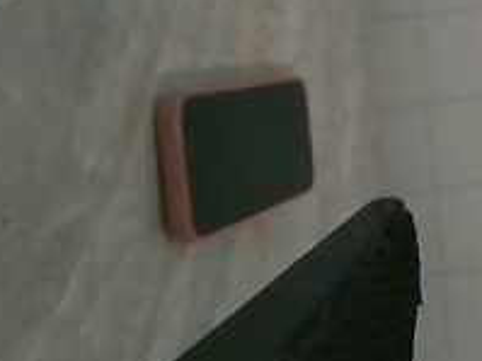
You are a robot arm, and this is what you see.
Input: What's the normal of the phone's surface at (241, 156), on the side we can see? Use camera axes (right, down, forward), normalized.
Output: [0.88, -0.09, -0.47]
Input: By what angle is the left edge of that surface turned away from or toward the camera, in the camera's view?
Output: 62° toward the camera
